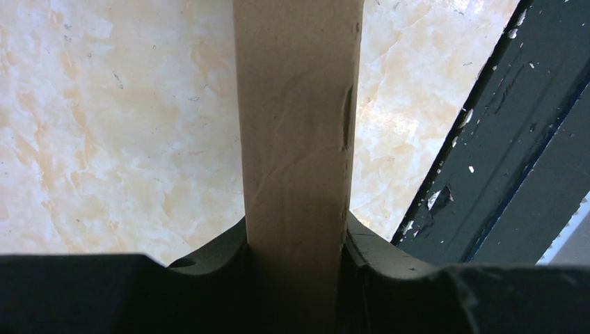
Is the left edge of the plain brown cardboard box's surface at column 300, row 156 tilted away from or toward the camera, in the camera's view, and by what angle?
Away from the camera by 3 degrees.
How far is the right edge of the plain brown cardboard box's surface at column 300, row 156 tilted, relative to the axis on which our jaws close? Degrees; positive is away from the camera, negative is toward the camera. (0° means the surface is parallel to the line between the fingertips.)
-3
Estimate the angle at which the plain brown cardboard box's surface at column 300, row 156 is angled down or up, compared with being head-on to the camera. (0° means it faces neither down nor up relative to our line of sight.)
Down by 18 degrees.
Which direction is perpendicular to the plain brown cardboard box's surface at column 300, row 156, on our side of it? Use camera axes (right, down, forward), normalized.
[-0.07, 0.34, -0.94]
